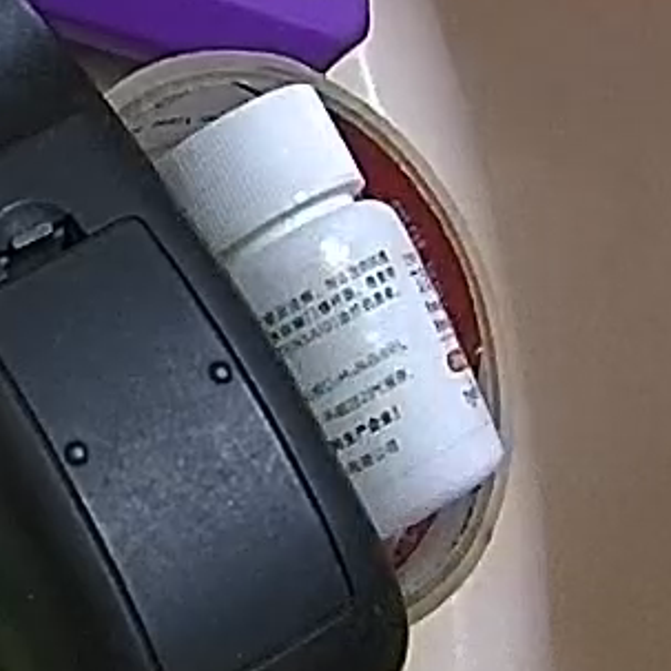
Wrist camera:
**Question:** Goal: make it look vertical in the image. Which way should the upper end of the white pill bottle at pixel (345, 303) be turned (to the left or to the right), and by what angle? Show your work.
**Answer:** Ends: upper (228, 106); lower (452, 505)
Result: turn it 29 degrees right

